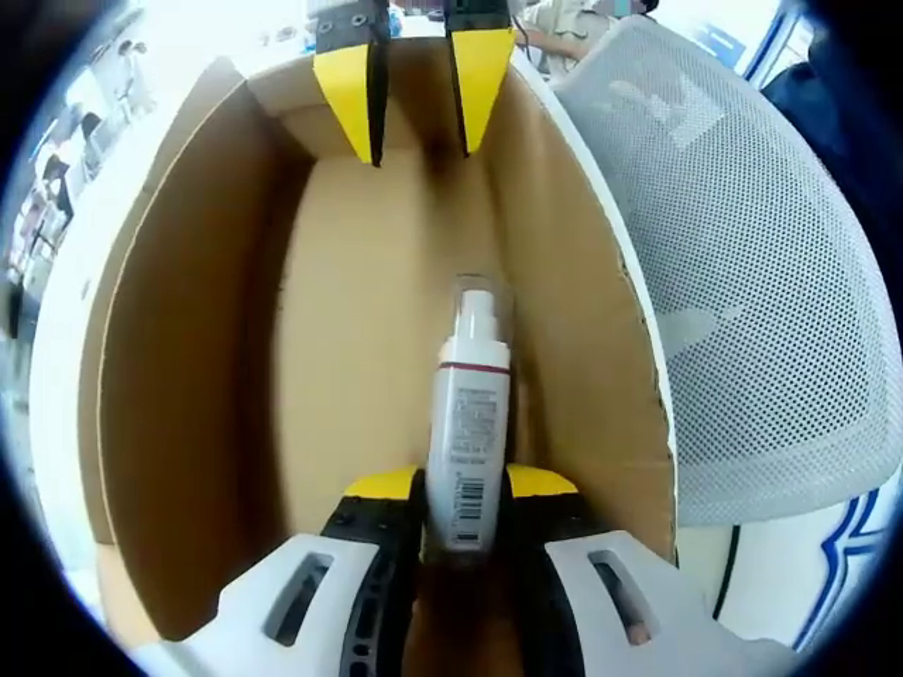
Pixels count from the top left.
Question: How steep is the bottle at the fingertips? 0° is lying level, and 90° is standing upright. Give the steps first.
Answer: Ends: upper [480, 288]; lower [456, 556]
Axis, lower to upper (right, down, forward): (0.11, -0.90, 0.42)
Up: (0.04, -0.31, -0.95)
Result: 7°.

